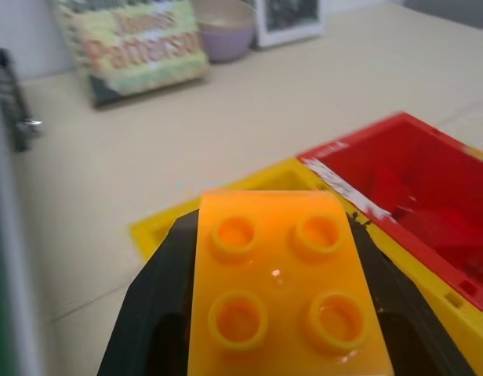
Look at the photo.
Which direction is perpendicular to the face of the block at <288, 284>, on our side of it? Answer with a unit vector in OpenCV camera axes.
(0.03, -0.54, -0.84)
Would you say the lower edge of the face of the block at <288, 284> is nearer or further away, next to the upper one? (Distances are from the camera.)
nearer
